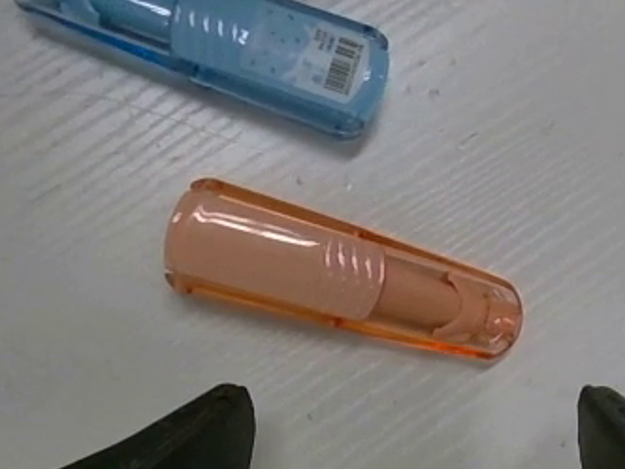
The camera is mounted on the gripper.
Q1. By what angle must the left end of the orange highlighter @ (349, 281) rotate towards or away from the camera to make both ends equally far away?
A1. Turn it 6° away from the camera

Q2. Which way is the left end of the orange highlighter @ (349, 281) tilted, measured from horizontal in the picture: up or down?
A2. Up

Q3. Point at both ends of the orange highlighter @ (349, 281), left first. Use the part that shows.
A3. (167, 232) and (520, 327)

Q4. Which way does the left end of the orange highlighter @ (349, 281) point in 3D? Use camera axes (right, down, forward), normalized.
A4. (-0.96, -0.26, -0.03)

